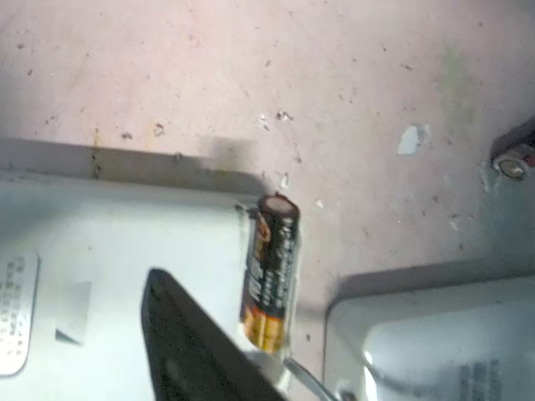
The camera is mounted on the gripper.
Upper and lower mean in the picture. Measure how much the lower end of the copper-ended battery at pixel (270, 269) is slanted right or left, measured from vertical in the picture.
left by 6°
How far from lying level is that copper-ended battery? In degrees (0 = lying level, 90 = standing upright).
1°
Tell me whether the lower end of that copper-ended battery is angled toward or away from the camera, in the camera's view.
away
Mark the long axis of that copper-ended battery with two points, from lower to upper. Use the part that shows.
(261, 349) and (278, 194)
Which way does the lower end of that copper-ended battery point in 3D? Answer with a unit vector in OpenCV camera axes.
x=-0.18, y=0.97, z=0.19
